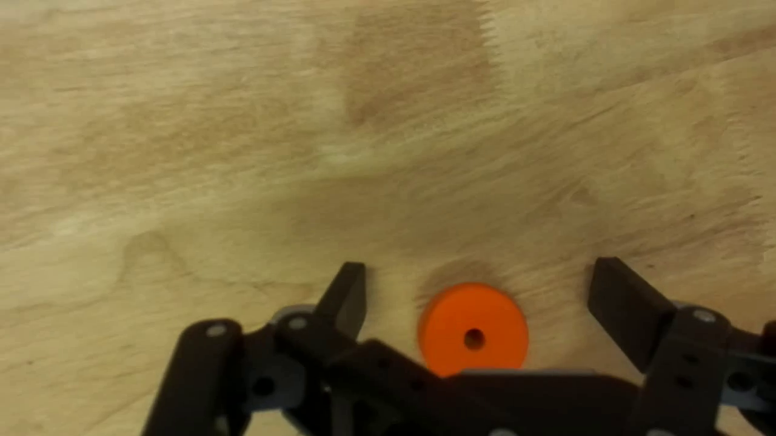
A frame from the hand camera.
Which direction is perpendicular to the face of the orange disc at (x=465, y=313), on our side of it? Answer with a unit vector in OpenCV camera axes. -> x=0.04, y=0.02, z=-1.00
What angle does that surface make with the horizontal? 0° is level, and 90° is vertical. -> 2°.
